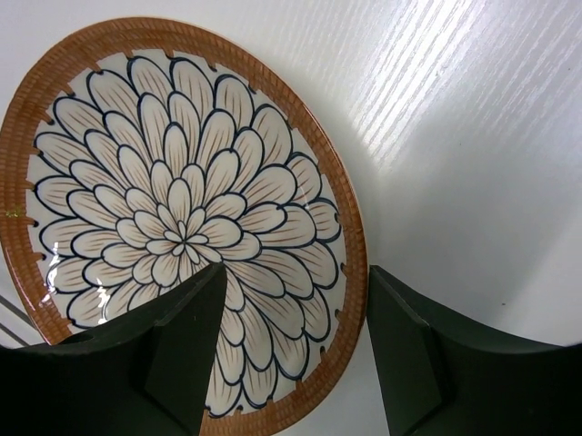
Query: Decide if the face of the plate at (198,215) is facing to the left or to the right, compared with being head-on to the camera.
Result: left
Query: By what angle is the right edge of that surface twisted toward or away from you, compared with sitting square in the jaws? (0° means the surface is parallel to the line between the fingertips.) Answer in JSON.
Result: {"direction": "toward", "degrees": 19}
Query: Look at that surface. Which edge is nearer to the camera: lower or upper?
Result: the upper edge
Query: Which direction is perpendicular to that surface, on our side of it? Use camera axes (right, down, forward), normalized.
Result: [-0.34, 0.23, -0.91]
